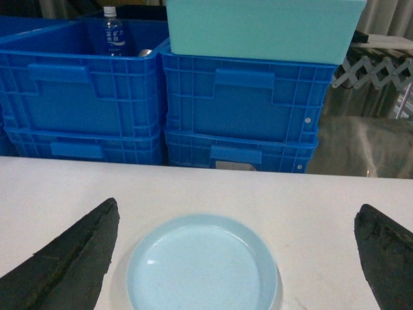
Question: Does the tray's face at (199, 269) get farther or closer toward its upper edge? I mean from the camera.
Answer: farther

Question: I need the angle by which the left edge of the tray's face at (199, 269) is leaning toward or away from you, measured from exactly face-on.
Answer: toward by 1°

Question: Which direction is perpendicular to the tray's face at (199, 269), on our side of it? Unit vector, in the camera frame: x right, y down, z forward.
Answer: [0.04, -0.85, -0.53]

